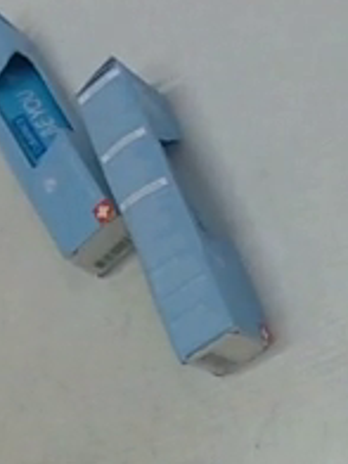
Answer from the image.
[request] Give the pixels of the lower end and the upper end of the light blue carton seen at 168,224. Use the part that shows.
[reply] 231,371 and 100,64
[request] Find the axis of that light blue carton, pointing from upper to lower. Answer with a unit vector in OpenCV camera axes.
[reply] x=0.34, y=0.79, z=-0.51
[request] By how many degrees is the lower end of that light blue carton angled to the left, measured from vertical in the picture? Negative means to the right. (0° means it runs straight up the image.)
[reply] -23
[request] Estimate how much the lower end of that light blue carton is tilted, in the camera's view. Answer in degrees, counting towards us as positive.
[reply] 32
